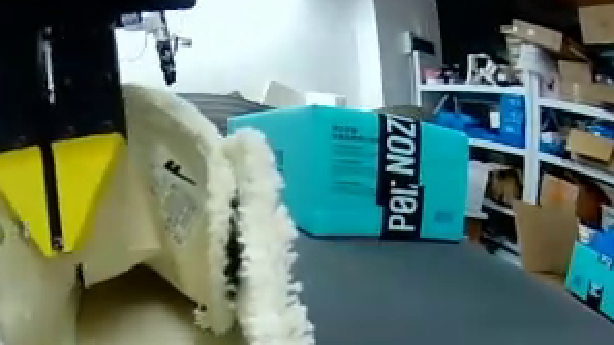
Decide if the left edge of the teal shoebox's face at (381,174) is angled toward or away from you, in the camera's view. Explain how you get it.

Normal (right, down, forward): [0.41, 0.08, -0.91]
Result: Toward me.

